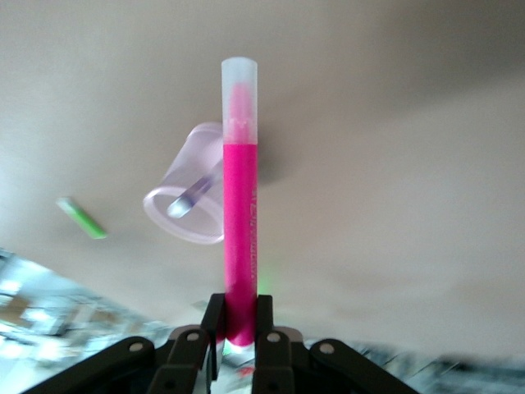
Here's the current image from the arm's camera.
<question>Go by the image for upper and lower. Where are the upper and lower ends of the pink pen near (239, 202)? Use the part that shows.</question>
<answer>(240, 57) and (240, 348)</answer>
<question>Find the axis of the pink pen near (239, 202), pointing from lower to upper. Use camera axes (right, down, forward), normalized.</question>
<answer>(0.01, -1.00, -0.07)</answer>
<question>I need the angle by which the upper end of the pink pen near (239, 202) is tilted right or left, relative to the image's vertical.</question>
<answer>0°</answer>
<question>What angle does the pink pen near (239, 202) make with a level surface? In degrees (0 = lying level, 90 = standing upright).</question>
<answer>47°</answer>
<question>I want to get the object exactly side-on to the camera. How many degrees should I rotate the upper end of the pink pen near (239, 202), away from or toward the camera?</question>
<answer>turn it away from the camera by 6°</answer>
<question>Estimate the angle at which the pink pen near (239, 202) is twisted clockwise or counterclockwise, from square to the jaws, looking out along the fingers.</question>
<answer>clockwise by 1°</answer>
